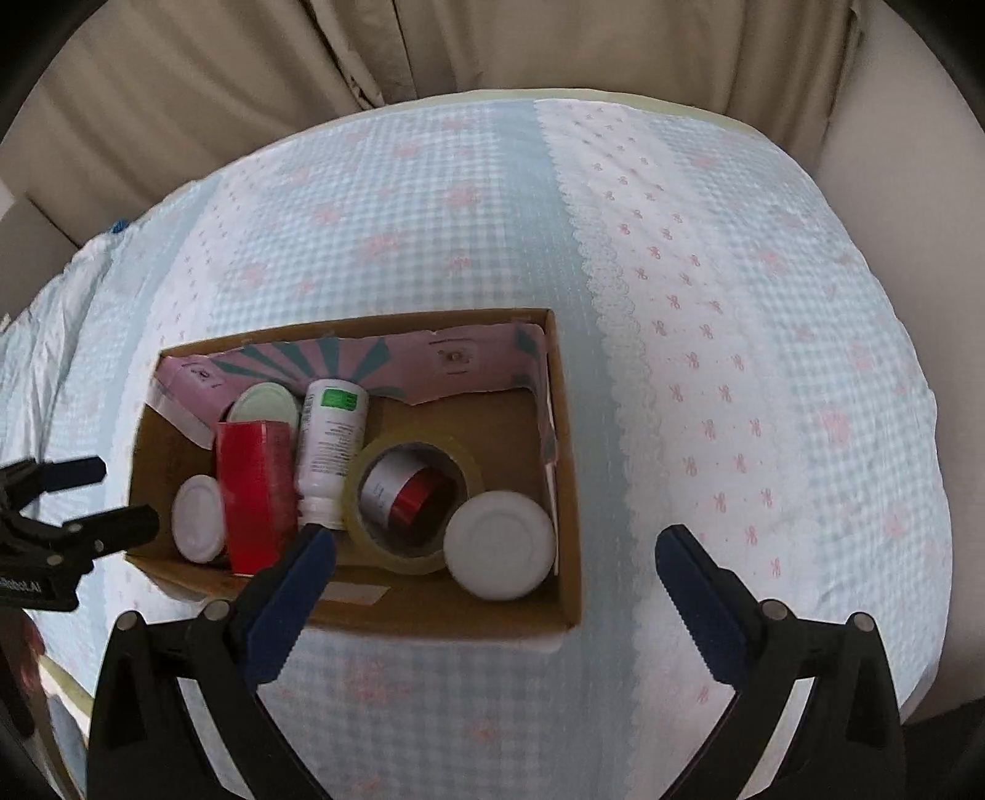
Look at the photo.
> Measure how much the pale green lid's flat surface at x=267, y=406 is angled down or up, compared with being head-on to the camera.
up by 16 deg
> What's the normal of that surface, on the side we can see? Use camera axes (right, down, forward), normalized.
(0.06, -0.26, -0.96)
